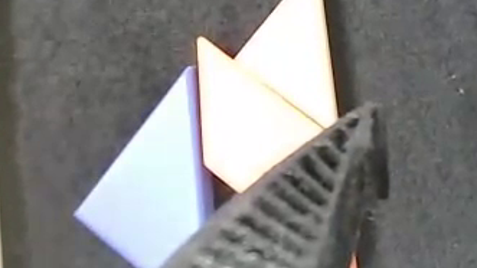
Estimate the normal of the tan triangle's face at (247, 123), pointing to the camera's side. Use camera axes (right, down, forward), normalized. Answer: x=-0.35, y=-0.10, z=-0.93
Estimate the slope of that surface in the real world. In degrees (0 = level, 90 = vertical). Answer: 1°
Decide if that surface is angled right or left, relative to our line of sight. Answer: Left
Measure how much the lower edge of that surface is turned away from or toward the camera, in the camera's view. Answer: 7° toward the camera
